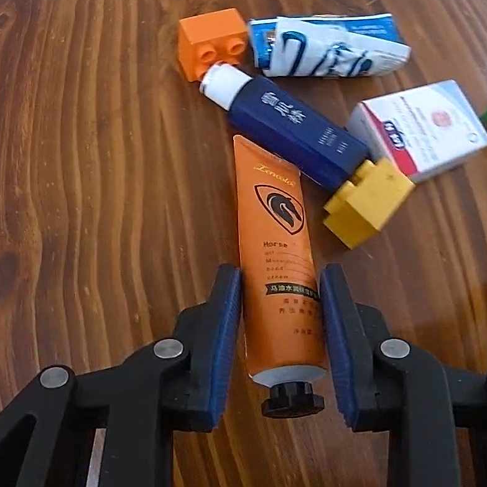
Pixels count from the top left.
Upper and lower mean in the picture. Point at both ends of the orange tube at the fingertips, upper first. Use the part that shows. (262,132) and (294,416)
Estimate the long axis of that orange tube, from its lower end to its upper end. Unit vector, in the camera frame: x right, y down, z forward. (-0.05, -0.86, 0.51)
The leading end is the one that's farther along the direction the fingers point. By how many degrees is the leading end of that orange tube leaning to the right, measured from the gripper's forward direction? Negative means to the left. -6
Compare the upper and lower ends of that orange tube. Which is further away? Upper.
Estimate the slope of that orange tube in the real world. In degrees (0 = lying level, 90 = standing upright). 16°.
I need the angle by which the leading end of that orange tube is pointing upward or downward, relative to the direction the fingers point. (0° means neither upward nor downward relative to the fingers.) Up by 35°.
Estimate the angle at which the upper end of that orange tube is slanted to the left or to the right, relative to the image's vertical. Left by 6°.
